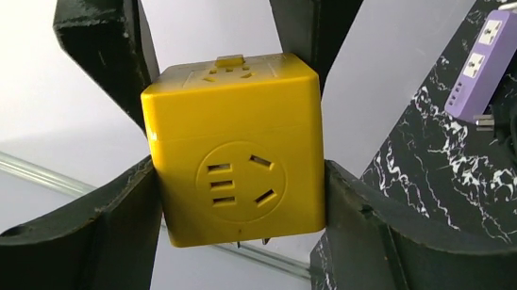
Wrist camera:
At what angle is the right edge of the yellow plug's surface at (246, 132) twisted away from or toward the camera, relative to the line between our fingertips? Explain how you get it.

Normal (right, down, forward): x=0.05, y=0.37, z=-0.93
Line between the fingertips: x=1.00, y=0.01, z=0.03
Result: 2° away.

